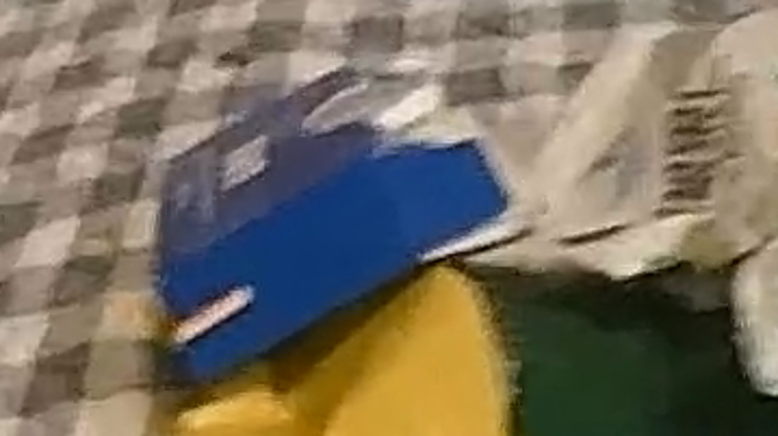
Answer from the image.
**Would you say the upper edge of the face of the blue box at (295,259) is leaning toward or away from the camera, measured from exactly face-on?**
away from the camera

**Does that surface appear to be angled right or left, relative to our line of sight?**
left

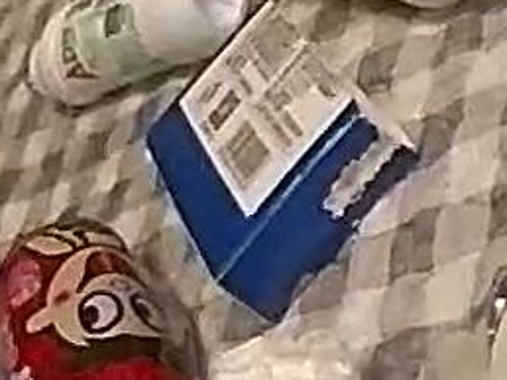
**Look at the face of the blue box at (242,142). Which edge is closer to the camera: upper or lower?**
the lower edge

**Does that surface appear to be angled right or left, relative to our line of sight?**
left

